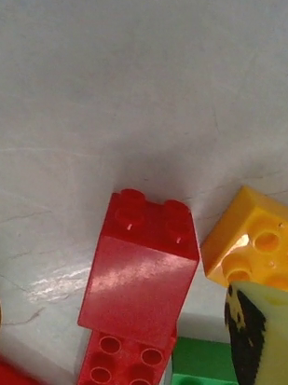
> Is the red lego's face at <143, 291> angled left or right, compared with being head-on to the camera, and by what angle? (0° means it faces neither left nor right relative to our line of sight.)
3° left.
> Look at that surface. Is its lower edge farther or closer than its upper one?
Farther.
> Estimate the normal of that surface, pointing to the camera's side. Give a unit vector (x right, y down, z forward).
(-0.03, 0.40, -0.92)
